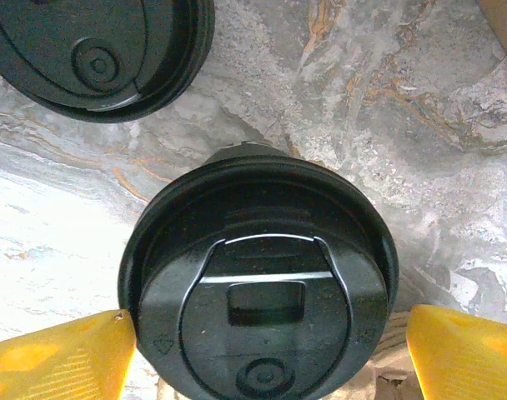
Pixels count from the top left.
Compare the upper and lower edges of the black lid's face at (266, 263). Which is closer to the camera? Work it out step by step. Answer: Normal (right, down, forward): x=0.11, y=0.40, z=-0.91
Result: The upper edge
